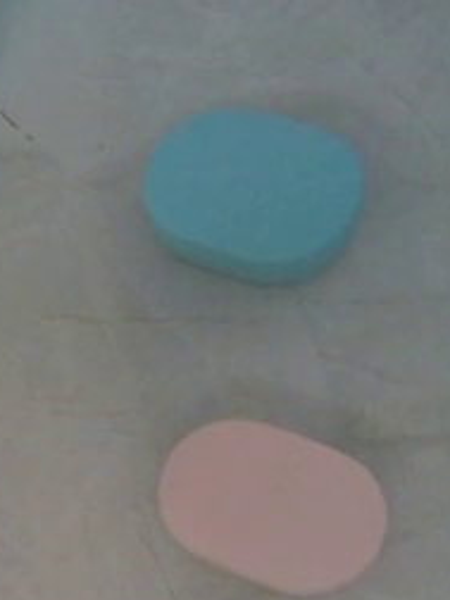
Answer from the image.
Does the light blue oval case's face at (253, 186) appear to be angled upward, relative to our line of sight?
yes
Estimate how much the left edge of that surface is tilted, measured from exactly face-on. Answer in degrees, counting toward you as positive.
-3
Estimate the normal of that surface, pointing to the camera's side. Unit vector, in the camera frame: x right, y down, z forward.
x=-0.06, y=-0.33, z=-0.94
